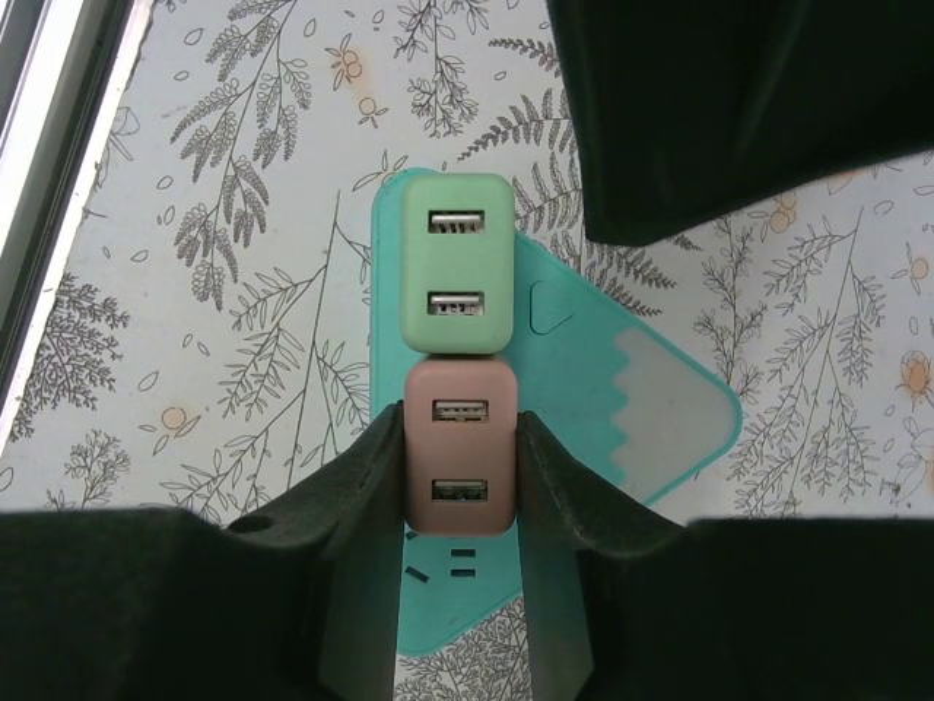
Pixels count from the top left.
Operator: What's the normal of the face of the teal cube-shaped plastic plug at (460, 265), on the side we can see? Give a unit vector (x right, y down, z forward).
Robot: [-0.02, 0.03, -1.00]
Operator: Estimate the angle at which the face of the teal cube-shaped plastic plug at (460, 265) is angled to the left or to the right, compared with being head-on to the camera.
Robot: 2 degrees left
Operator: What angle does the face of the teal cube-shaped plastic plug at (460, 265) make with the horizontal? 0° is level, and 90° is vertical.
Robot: 14 degrees
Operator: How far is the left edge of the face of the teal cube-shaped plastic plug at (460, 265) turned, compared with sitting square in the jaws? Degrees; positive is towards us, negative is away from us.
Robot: -1
